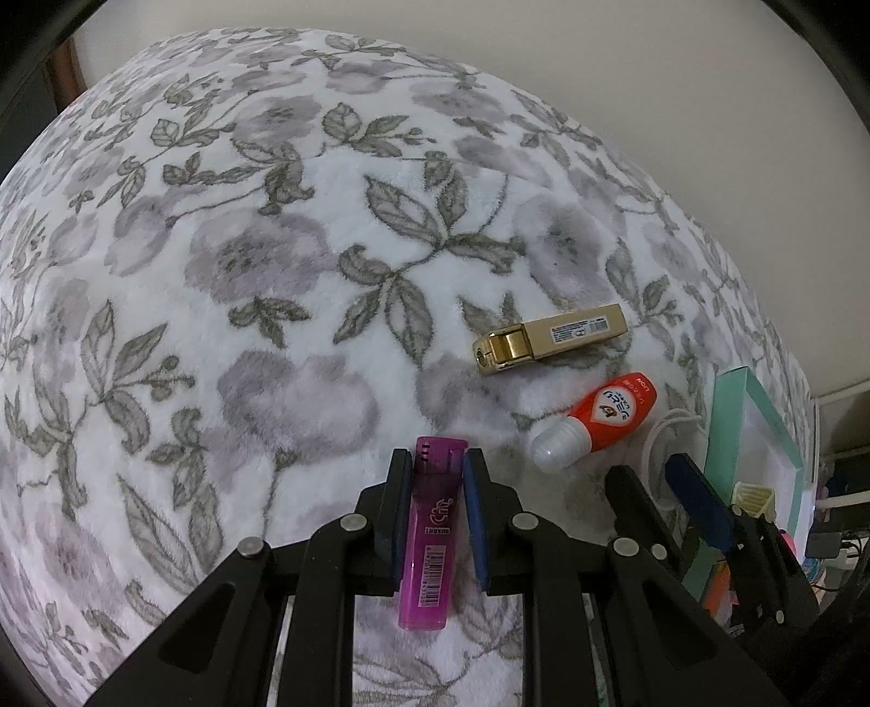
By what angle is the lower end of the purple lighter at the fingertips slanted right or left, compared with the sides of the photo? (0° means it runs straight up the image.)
6° left
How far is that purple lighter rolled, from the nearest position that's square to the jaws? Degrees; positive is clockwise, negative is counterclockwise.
6
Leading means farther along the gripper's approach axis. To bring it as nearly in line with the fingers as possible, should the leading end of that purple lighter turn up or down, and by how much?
Turn it 60° down
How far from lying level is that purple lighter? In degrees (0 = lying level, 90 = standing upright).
1°
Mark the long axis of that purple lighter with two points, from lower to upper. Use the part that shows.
421,631 and 441,437
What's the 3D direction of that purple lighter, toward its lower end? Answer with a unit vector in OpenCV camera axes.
(-0.09, 0.95, -0.31)
